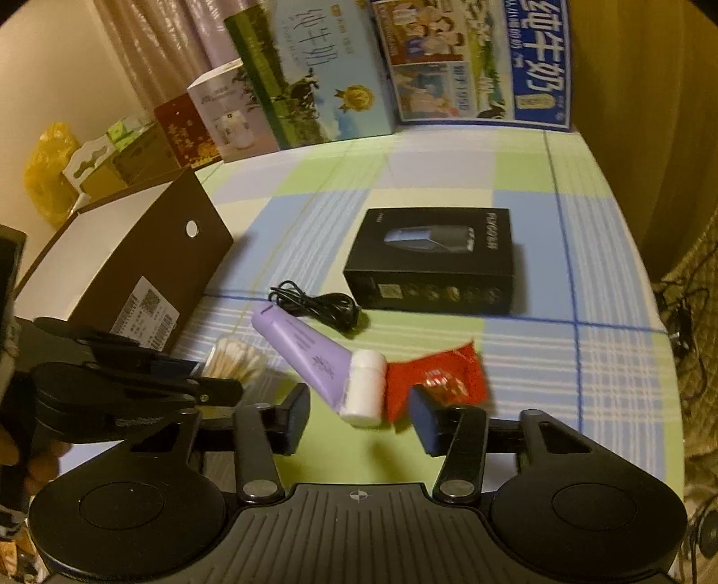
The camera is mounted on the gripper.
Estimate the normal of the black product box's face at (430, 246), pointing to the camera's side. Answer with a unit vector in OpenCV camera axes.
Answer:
x=-0.25, y=-0.61, z=-0.75
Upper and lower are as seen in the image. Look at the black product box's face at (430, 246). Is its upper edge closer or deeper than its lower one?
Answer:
deeper
